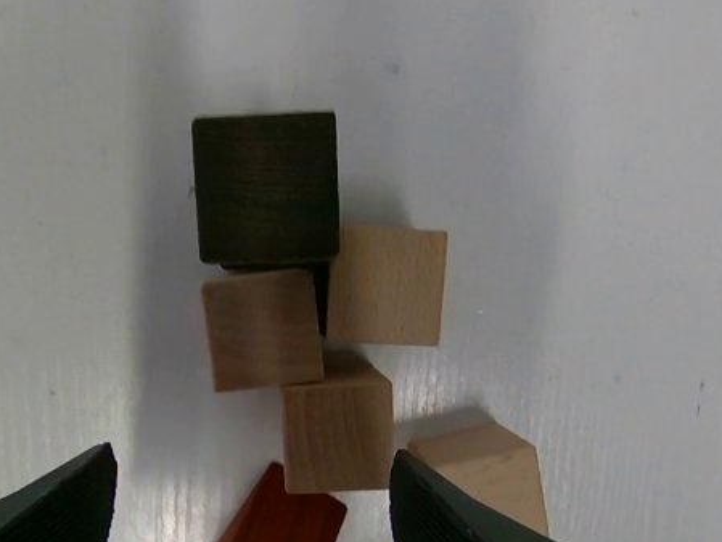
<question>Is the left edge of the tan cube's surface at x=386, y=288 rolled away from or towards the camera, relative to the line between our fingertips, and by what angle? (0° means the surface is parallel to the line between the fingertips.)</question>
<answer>2 degrees towards</answer>
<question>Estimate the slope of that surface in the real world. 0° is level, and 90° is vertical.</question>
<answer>3 degrees</answer>
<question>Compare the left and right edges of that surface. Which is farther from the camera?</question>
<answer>right</answer>
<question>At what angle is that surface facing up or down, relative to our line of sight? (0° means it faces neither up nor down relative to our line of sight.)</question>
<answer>4 degrees down</answer>
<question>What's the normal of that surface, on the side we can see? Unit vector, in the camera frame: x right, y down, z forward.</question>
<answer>[0.15, 0.04, -0.99]</answer>
